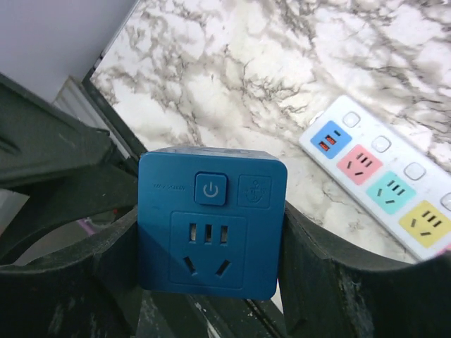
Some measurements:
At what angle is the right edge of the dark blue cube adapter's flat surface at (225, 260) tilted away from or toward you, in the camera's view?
toward me by 2 degrees
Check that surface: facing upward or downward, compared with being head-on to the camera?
downward
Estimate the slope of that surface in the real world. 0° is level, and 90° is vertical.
28 degrees
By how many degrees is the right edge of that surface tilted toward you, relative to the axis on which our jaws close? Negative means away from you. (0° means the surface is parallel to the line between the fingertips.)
1
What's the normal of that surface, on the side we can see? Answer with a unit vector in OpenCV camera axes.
[-0.04, 0.07, -1.00]
